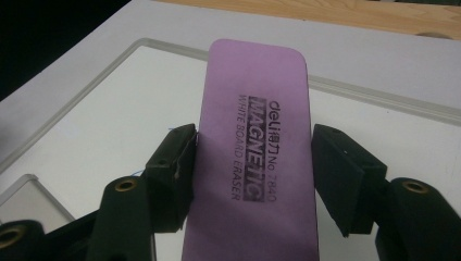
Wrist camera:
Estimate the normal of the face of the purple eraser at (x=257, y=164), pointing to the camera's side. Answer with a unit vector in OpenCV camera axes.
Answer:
x=0.03, y=-0.36, z=-0.93
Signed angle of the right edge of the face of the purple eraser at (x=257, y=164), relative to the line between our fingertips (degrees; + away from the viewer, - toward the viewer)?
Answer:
1
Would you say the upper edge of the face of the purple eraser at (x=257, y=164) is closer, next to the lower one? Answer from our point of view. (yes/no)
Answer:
No
